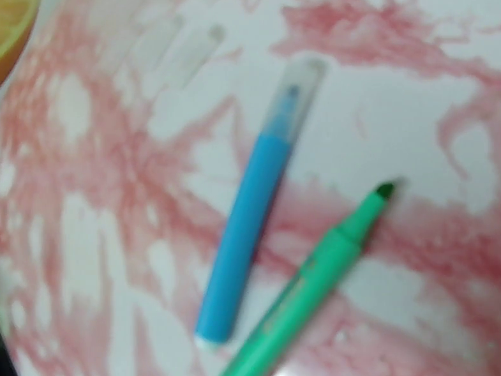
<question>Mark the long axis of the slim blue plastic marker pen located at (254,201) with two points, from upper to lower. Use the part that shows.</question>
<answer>(308,57) and (210,348)</answer>
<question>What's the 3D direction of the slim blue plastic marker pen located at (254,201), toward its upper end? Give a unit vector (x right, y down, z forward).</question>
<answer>[0.32, -0.94, 0.12]</answer>
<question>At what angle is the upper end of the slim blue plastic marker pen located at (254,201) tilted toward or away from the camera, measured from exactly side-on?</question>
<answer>away by 6°</answer>
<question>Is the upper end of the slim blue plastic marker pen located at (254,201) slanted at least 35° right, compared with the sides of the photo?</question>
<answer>no</answer>
